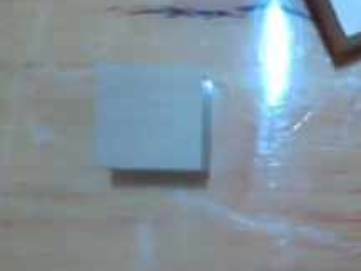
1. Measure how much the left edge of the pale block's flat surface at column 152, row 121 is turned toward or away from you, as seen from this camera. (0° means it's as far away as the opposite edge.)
10 degrees away
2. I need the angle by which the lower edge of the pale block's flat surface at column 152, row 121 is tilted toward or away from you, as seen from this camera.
5 degrees toward
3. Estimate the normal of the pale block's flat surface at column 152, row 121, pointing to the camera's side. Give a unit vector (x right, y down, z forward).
x=-0.14, y=-0.07, z=-0.99
